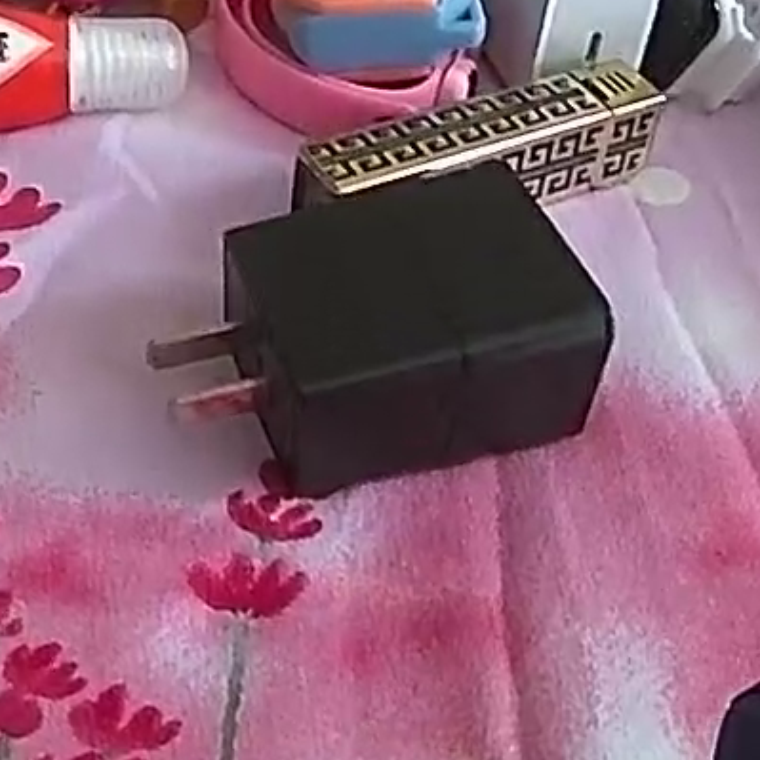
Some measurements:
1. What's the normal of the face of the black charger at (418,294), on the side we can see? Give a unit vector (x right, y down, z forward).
[0.05, -0.60, -0.79]
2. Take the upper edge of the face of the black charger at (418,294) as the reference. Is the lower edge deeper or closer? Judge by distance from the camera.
closer
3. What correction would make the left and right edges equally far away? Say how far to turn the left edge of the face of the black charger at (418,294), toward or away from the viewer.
turn it away from the viewer by 6°
